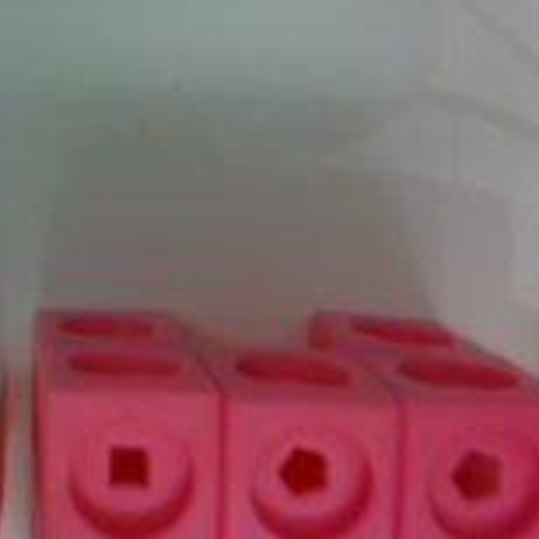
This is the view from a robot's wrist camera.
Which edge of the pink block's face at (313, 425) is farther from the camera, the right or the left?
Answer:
right
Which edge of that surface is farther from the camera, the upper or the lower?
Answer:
lower
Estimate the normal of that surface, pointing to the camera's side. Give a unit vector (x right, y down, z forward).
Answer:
[0.25, 0.22, -0.94]
